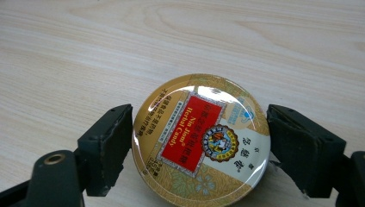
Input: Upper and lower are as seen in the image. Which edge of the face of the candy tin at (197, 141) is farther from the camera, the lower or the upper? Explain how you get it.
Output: Normal (right, down, forward): (-0.09, -0.41, -0.91)
Result: The upper edge
